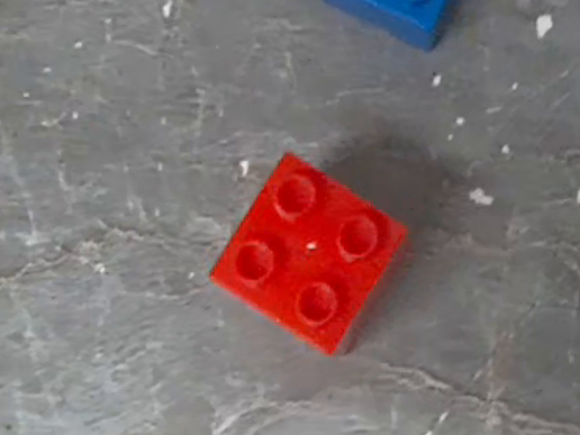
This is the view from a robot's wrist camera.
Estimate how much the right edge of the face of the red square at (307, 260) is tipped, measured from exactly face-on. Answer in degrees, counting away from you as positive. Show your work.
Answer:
Normal (right, down, forward): x=-0.15, y=-0.10, z=-0.98
Result: -8
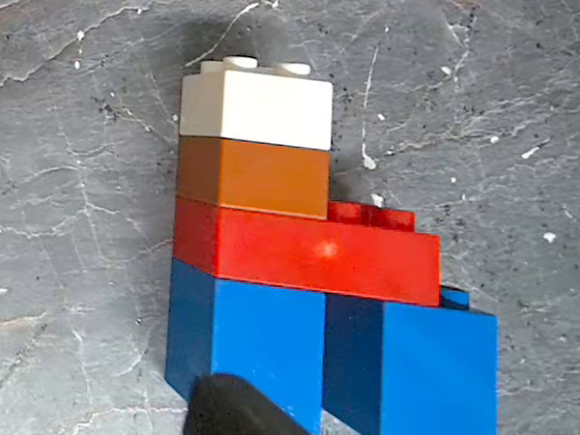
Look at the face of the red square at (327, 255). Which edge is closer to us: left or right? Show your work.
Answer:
Normal (right, down, forward): x=0.48, y=0.08, z=-0.87
Result: left
